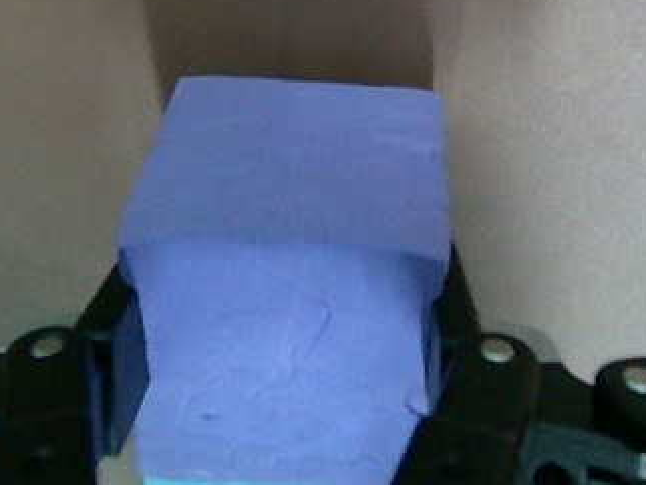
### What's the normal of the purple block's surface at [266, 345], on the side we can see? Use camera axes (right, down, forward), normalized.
x=-0.05, y=0.59, z=-0.81

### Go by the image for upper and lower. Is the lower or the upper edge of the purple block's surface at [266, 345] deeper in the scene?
the lower edge

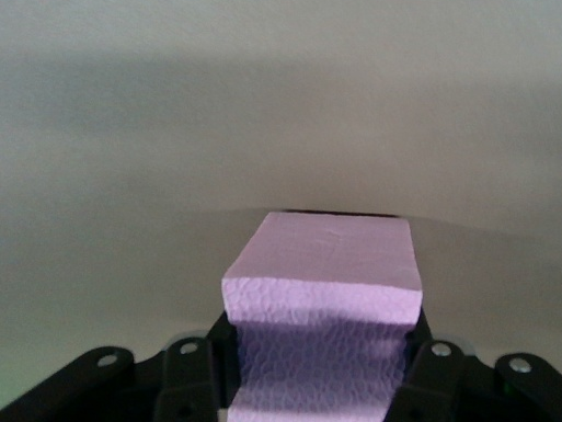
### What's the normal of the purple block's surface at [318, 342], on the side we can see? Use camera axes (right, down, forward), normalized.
x=-0.25, y=0.30, z=-0.92

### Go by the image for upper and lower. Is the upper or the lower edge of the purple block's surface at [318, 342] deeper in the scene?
the lower edge

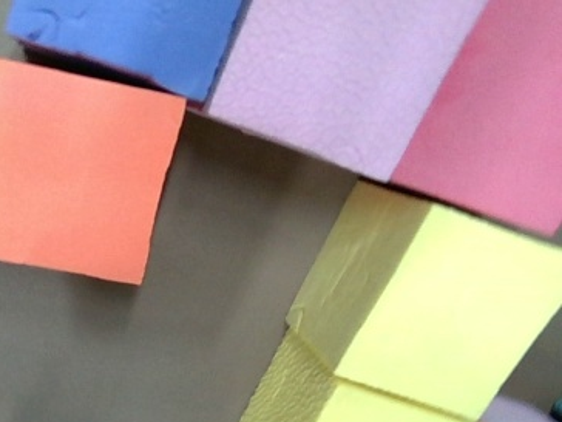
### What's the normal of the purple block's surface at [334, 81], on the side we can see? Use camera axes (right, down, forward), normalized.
x=0.26, y=0.23, z=-0.94

